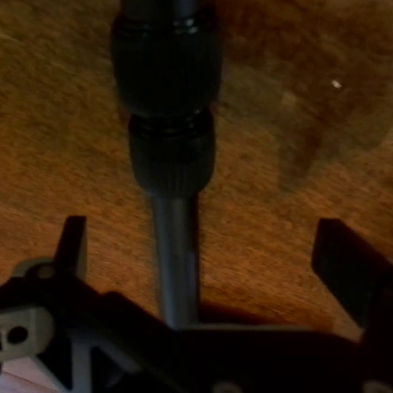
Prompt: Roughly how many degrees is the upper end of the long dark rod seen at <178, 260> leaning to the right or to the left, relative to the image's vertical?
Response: left by 4°

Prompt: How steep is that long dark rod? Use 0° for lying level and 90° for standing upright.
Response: 2°

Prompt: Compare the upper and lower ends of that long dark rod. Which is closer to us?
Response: upper

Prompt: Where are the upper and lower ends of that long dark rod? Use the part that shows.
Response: <173, 196> and <183, 328>

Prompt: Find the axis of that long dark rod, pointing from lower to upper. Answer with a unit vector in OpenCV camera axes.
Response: [-0.02, -0.73, -0.68]

